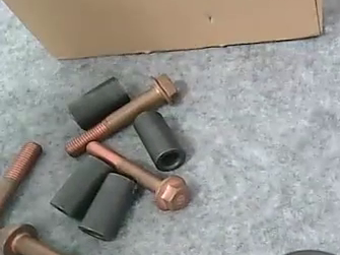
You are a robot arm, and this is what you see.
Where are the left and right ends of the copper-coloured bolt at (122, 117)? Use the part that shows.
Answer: (67, 152) and (174, 84)
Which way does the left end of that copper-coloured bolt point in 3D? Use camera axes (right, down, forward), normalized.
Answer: x=-0.82, y=0.57, z=0.05
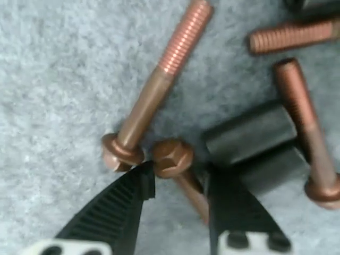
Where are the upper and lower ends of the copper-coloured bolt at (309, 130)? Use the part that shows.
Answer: (286, 59) and (333, 209)
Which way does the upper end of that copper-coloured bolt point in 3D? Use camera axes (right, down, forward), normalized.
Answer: x=-0.46, y=-0.81, z=-0.35
